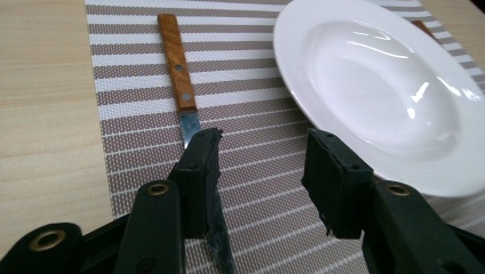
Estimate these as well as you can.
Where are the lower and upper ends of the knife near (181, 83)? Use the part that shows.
(195, 145) and (166, 13)
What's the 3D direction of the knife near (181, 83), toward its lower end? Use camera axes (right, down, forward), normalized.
x=0.27, y=0.89, z=-0.37
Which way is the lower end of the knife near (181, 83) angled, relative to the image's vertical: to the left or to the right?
To the right
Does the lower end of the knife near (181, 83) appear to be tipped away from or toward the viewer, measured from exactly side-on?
Toward the viewer
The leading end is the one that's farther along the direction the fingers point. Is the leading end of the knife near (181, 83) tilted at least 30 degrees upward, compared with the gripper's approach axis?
Yes
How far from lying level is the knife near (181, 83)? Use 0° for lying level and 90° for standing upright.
2 degrees
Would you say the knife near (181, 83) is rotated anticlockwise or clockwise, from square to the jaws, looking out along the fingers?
Anticlockwise
